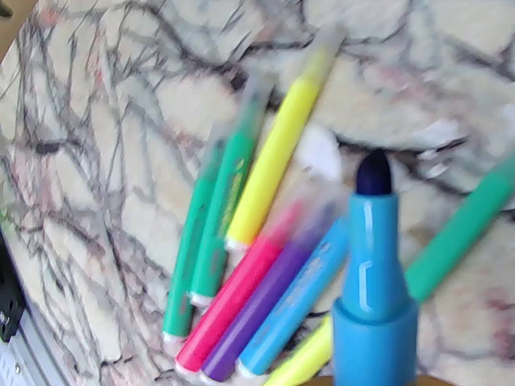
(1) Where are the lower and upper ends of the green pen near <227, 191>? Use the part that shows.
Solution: <198, 306> and <264, 77>
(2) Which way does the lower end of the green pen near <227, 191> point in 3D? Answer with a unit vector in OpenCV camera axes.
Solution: [-0.28, 0.95, -0.11]
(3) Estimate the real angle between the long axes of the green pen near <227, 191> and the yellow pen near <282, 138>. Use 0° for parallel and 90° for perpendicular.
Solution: 8°
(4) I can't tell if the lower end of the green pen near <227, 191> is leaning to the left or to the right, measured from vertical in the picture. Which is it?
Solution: left
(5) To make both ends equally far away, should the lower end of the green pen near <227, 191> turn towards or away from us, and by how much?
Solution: turn it away from us by 6°
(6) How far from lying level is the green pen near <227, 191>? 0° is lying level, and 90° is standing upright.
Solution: 2°
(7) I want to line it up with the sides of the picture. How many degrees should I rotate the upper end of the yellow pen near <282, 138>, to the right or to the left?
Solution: turn it left by 23°
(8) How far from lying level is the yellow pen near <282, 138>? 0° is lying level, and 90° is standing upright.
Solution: 2°
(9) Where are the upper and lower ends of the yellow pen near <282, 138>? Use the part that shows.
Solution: <334, 25> and <236, 253>
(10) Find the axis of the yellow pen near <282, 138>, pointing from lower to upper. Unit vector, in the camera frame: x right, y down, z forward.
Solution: [0.39, -0.92, 0.03]
